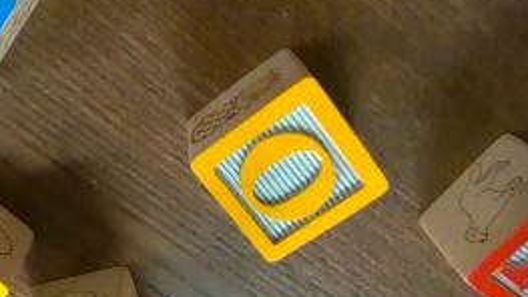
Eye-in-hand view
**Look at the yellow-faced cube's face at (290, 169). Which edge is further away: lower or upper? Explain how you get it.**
Normal (right, down, forward): x=0.11, y=0.32, z=-0.94
Result: The lower edge

